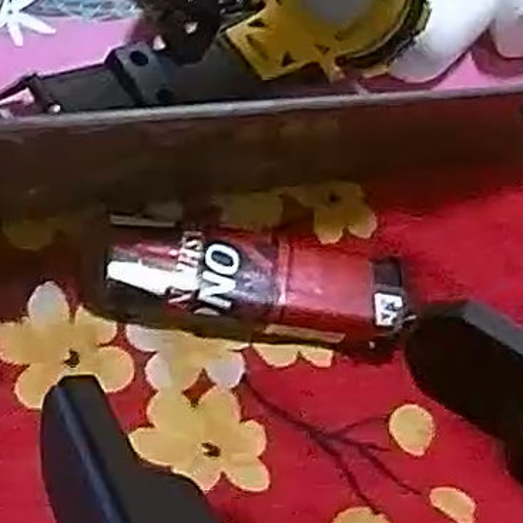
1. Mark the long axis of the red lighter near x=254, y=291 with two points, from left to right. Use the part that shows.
x=89, y=260 and x=418, y=321
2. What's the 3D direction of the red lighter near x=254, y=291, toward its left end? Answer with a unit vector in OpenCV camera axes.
[-0.89, -0.17, -0.42]
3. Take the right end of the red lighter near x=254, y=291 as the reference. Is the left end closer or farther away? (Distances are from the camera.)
Closer.
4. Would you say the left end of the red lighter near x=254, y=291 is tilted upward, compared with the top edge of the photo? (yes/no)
Yes.
